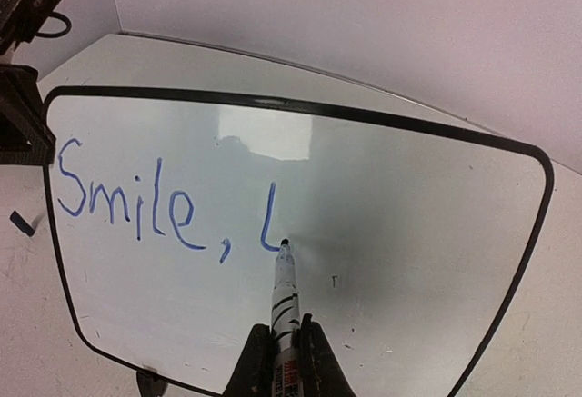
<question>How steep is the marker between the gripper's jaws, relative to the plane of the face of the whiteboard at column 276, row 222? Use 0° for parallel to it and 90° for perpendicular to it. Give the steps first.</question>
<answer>Ends: upper column 286, row 239; lower column 285, row 396
Axis, lower to upper (right, down, forward): x=-0.01, y=-0.26, z=0.97
Other normal: x=-0.14, y=0.30, z=-0.94
Result: 81 degrees.</answer>
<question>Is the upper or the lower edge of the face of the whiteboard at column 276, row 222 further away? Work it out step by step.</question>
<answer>Normal (right, down, forward): x=-0.14, y=0.30, z=-0.94
Result: Lower.</answer>
